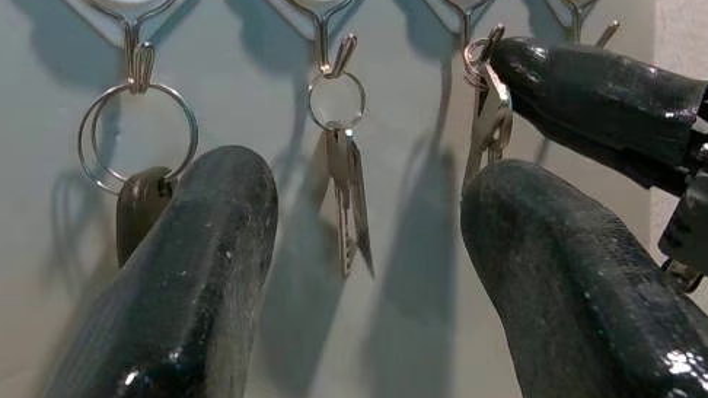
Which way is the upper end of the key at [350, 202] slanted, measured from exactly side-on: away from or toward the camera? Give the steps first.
Ends: upper [341, 128]; lower [358, 277]
Axis, lower to upper (right, down, forward): [-0.10, -0.94, -0.33]
Result: Toward.
